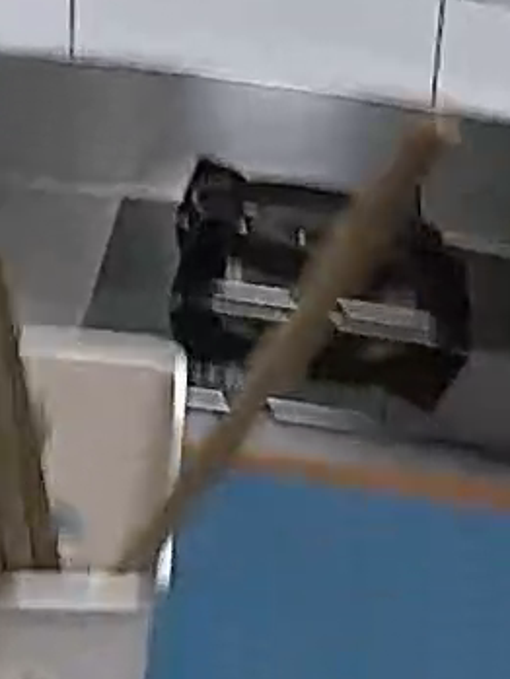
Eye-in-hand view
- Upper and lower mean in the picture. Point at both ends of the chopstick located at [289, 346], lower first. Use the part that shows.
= [126, 575] and [444, 115]
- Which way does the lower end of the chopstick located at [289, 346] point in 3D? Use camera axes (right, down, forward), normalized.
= (-0.48, 0.70, 0.53)
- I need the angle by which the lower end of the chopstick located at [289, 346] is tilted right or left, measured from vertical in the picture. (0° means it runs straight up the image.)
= left by 35 deg
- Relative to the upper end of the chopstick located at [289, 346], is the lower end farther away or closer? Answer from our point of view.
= farther away
